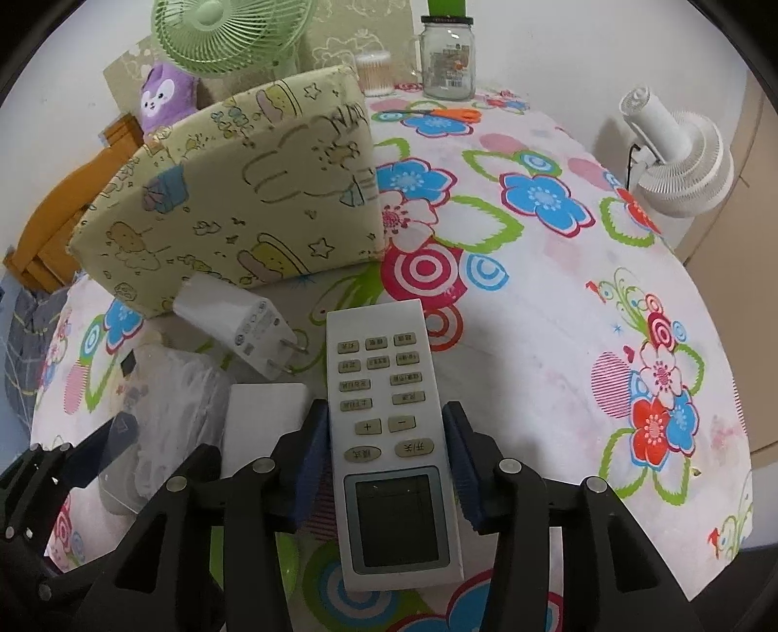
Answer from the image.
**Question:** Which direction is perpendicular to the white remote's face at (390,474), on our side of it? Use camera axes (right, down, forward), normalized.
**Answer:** [0.02, -0.60, -0.80]

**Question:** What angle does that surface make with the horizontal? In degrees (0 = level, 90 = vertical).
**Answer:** 8 degrees

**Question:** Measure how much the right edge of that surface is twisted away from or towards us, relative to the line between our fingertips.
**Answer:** away by 1 degree

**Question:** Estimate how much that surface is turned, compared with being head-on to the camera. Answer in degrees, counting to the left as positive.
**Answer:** -2

